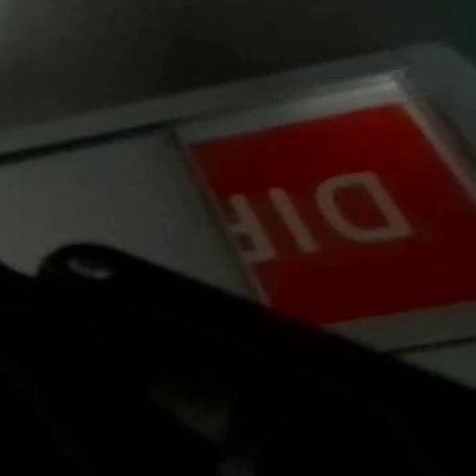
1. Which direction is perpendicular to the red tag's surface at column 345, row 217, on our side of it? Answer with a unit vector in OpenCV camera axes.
x=0.16, y=-0.50, z=-0.85
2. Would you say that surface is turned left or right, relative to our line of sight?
right
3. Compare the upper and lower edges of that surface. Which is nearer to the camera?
lower
